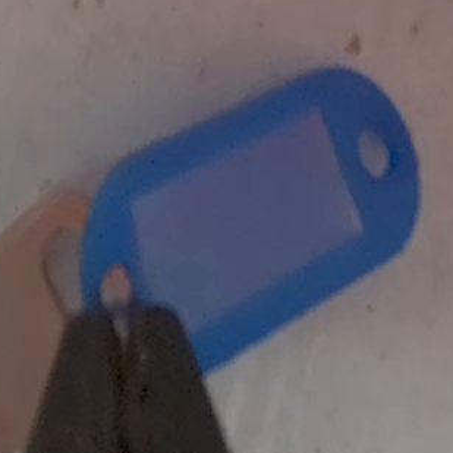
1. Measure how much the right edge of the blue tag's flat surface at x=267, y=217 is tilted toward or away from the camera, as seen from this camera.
25 degrees away
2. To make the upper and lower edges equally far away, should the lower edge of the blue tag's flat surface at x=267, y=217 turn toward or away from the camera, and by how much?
Turn it 11 degrees toward the camera
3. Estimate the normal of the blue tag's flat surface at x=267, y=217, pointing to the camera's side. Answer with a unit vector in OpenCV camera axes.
[0.38, 0.19, -0.91]
